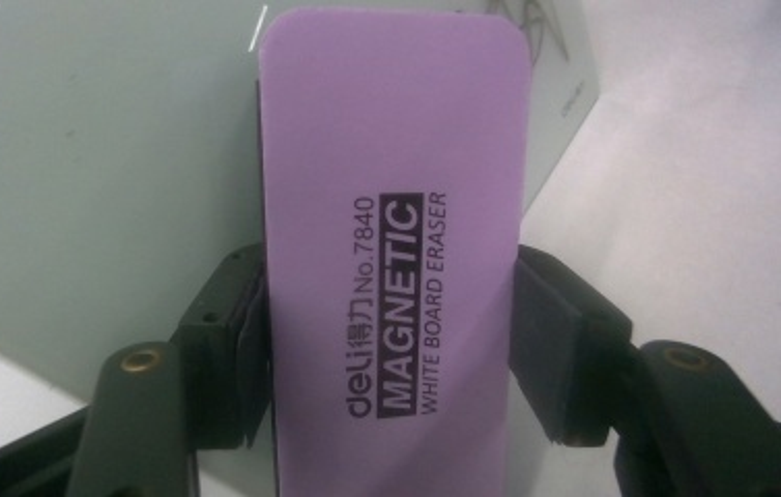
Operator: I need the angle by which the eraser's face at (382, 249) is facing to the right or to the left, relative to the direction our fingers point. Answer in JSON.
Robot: {"direction": "right", "degrees": 7}
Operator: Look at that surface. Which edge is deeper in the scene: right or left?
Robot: right
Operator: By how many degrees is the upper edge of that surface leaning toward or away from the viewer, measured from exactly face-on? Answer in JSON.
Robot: {"direction": "toward", "degrees": 6}
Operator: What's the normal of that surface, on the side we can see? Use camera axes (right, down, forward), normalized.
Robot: (0.23, 0.11, -0.97)
